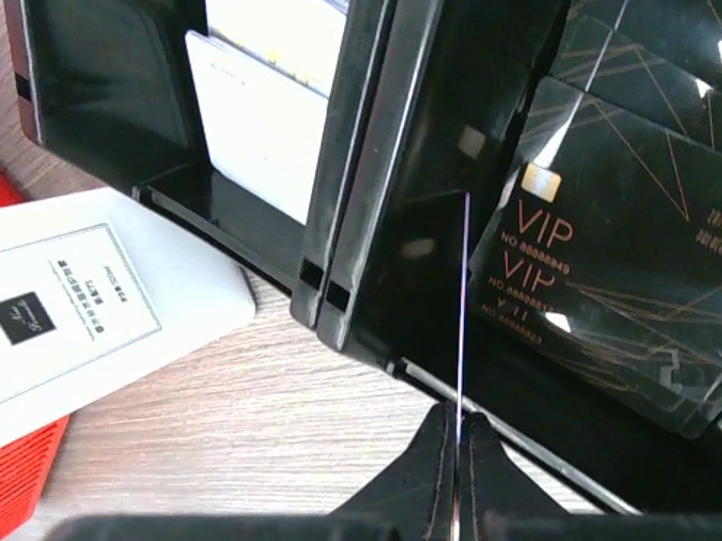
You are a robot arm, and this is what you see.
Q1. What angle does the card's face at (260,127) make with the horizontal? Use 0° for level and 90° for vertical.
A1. 8°

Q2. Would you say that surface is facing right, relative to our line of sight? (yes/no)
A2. No

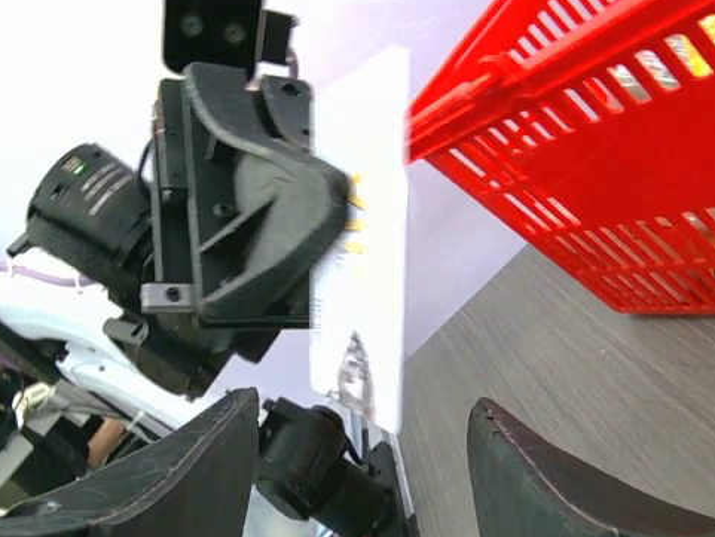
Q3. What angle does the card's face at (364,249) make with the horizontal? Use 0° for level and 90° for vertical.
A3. 41°

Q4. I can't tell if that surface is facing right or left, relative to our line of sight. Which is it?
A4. Left

